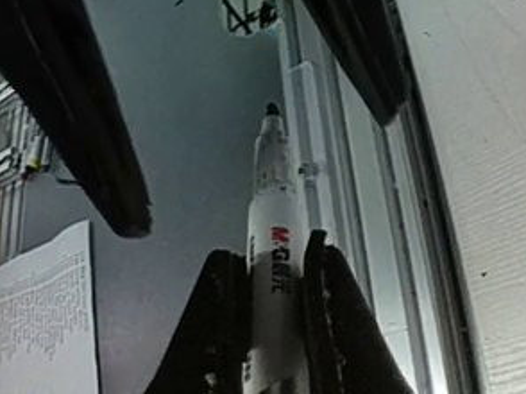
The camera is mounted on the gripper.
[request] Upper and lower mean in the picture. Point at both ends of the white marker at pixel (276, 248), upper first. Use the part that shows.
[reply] (275, 104) and (277, 393)
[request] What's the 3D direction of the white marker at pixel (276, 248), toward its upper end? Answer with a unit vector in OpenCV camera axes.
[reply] x=0.01, y=-0.69, z=0.72
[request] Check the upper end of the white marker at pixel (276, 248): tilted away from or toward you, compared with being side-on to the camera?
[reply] Away
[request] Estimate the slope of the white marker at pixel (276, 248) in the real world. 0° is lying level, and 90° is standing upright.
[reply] 23 degrees
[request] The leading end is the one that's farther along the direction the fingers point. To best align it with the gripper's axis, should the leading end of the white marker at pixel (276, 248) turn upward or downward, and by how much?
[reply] Turn it up by 4 degrees
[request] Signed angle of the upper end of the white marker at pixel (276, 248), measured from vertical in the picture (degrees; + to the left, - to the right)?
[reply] 0
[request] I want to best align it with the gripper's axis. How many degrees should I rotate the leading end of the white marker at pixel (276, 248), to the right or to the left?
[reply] 0 degrees
